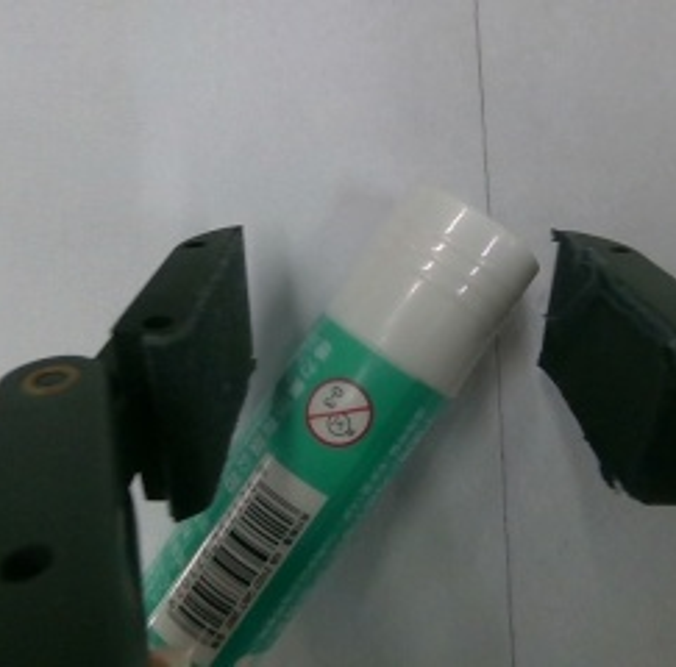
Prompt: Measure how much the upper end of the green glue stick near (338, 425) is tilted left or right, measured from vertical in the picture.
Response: Right by 33°.

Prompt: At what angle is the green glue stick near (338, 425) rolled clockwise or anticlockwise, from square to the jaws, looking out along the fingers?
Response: Clockwise by 34°.

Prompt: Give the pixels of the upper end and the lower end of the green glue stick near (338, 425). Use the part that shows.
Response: (477, 211) and (181, 665)

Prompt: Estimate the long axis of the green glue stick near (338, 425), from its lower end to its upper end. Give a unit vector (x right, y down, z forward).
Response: [0.54, -0.84, -0.05]

